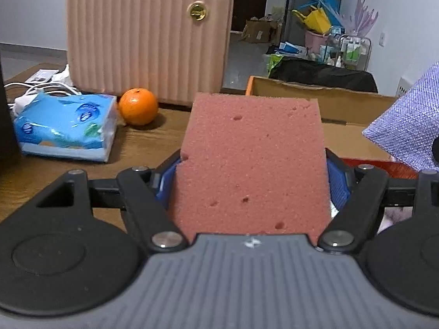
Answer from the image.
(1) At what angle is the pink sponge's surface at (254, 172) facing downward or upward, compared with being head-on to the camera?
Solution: 32 degrees up
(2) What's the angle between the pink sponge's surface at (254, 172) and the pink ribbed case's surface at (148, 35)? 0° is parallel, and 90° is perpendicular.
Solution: 71 degrees
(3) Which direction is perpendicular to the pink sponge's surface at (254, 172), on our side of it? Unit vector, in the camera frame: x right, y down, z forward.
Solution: [-0.07, -0.56, -0.83]
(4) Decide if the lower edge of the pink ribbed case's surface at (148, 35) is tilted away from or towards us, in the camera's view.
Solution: away
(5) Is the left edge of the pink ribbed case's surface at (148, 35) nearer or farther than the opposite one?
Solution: farther
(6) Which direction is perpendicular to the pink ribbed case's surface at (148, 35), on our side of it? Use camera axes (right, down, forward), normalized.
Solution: [-0.09, 0.60, -0.79]
